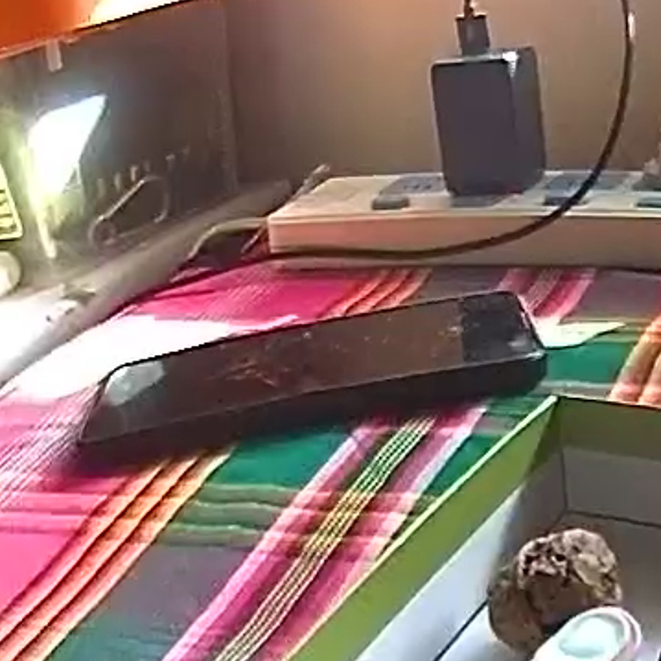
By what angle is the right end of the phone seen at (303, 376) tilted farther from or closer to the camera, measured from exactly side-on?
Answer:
closer by 3 degrees
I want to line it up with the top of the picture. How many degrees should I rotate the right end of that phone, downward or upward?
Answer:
turn it down by 12 degrees
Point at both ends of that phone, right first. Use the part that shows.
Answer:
(542, 332) and (67, 433)
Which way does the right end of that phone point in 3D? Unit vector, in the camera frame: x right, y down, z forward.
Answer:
[0.98, -0.18, -0.02]
